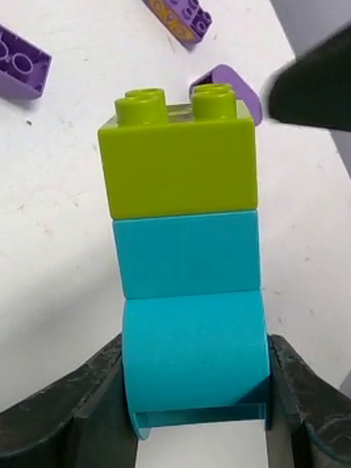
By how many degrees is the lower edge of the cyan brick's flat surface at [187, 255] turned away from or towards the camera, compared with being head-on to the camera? away from the camera by 25°
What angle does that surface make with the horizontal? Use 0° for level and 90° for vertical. 57°
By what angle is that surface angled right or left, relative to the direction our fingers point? right by 2°
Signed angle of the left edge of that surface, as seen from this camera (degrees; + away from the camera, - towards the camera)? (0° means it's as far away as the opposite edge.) 3
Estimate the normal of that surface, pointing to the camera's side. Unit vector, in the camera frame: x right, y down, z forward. (-0.06, 0.39, -0.92)
